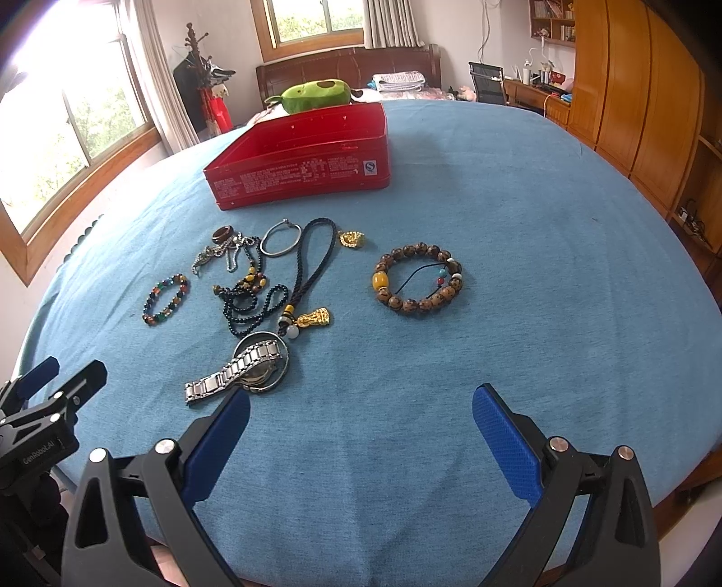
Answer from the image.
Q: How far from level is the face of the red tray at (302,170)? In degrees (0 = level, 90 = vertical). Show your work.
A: Normal (right, down, forward): x=-0.04, y=0.76, z=-0.65
Up: x=-0.11, y=-0.62, z=-0.77
Result: 88 degrees
